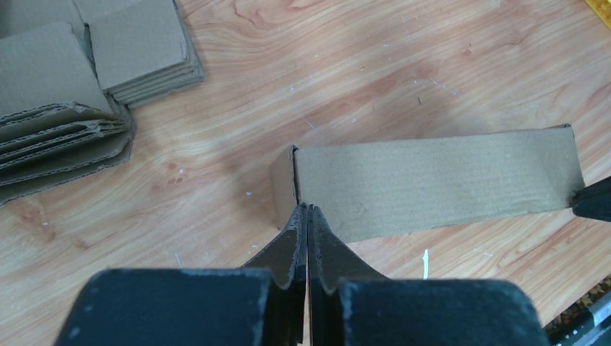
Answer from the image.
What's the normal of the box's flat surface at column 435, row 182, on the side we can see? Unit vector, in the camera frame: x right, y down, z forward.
(0.20, -0.13, -0.97)

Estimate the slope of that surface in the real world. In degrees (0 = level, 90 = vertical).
3°

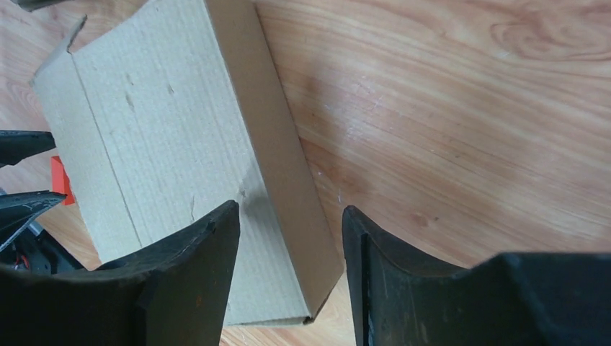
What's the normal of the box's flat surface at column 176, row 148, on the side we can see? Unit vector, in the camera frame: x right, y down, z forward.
(-0.33, 0.19, -0.93)

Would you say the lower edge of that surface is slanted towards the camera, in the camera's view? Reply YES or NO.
NO

